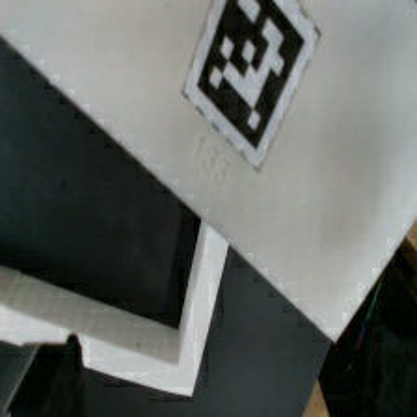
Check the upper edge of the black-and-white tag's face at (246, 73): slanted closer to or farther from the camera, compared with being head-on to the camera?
Closer
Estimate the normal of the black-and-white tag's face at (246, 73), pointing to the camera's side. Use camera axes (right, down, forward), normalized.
[0.03, 0.52, -0.85]
